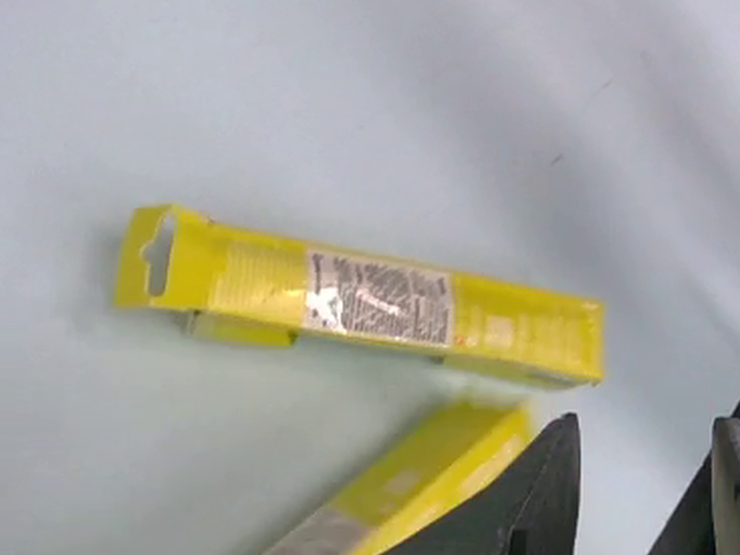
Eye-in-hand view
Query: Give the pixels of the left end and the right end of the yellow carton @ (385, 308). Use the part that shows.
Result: (120, 260) and (607, 347)
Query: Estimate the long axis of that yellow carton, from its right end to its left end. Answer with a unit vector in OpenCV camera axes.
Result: [-0.95, -0.19, -0.27]
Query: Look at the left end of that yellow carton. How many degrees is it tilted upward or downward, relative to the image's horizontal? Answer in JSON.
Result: {"direction": "up", "degrees": 10}
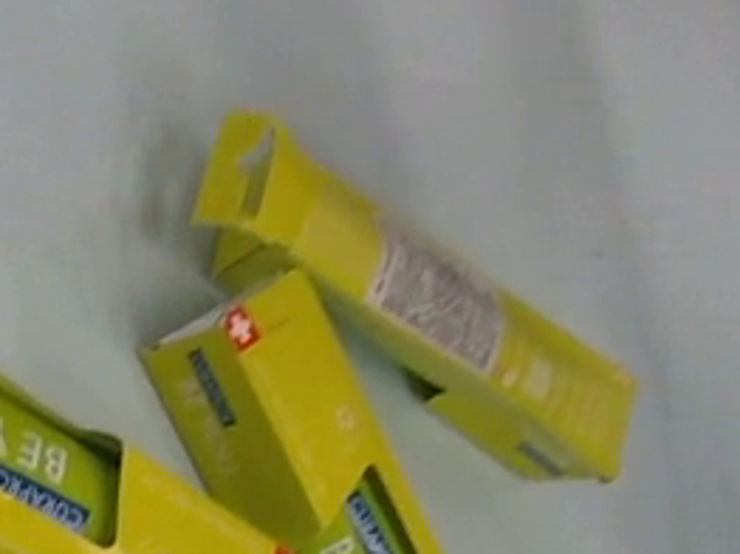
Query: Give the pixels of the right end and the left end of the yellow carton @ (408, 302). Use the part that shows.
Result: (626, 463) and (202, 153)
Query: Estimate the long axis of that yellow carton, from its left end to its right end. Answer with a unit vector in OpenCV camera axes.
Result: [0.64, 0.49, 0.60]
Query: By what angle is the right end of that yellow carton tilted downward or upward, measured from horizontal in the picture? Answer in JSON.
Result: {"direction": "down", "degrees": 36}
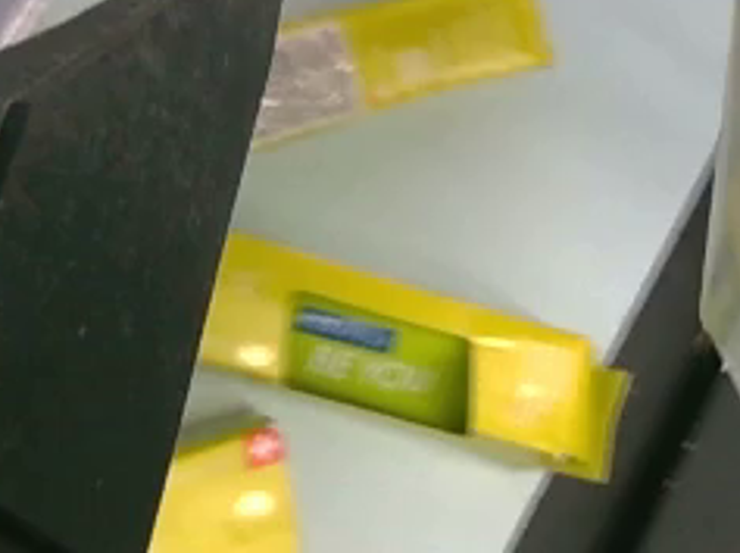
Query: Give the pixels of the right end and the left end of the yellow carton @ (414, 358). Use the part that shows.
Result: (622, 417) and (204, 298)
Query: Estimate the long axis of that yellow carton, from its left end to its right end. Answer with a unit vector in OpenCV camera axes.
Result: [0.93, 0.30, 0.20]
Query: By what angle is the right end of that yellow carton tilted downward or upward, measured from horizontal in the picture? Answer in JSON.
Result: {"direction": "down", "degrees": 16}
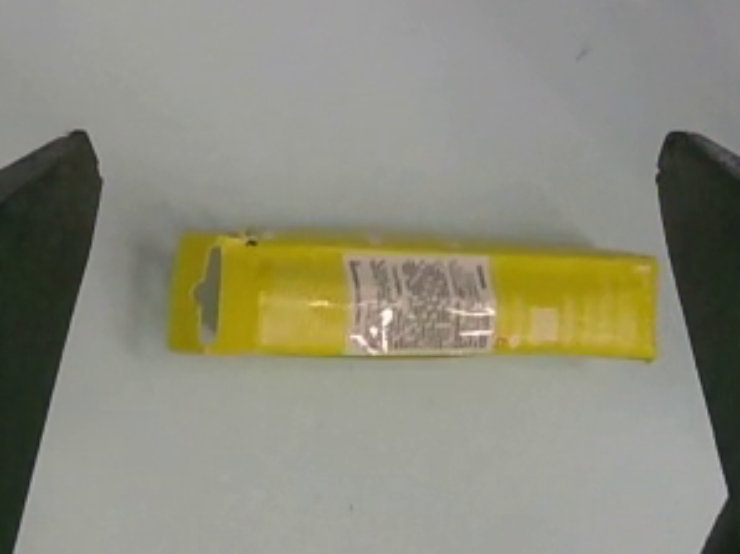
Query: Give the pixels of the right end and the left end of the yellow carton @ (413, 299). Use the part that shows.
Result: (658, 306) and (171, 290)
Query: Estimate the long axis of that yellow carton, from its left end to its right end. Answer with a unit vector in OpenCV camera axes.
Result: [0.92, 0.04, 0.40]
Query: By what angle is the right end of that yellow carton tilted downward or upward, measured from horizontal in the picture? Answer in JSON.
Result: {"direction": "down", "degrees": 2}
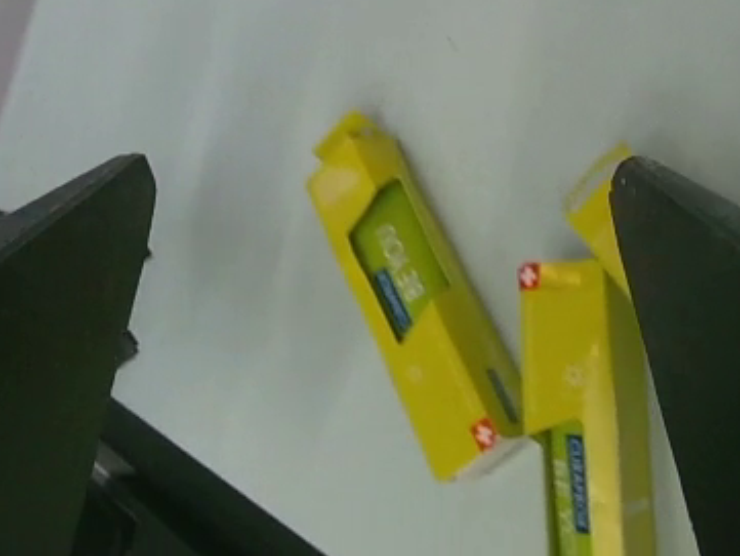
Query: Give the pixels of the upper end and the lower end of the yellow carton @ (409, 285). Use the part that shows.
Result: (331, 122) and (494, 463)
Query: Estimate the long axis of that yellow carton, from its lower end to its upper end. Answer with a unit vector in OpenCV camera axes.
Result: [-0.38, -0.82, 0.44]
